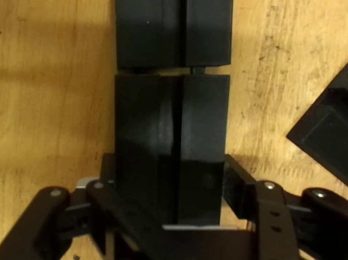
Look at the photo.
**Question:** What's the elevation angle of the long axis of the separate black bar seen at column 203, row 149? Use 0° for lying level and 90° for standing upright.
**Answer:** 2°

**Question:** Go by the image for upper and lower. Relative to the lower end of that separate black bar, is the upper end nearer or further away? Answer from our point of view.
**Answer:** nearer

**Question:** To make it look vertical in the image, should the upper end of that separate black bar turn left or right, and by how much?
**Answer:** turn it left by 3°

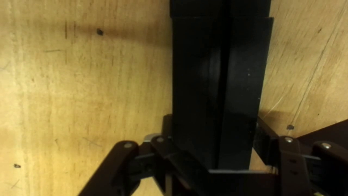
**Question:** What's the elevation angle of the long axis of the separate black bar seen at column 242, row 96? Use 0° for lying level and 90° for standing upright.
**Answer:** 2°

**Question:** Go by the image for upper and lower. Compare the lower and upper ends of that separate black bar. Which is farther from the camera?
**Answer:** lower

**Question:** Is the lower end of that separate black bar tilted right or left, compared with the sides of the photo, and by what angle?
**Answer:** left by 6°

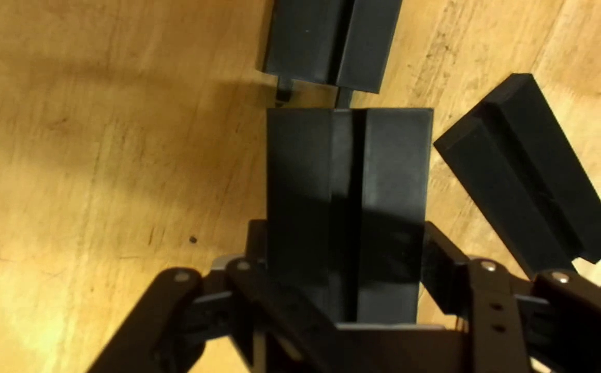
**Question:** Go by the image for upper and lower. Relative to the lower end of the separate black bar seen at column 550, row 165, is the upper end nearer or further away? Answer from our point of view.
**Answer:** nearer

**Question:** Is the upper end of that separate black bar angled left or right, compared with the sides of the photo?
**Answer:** left

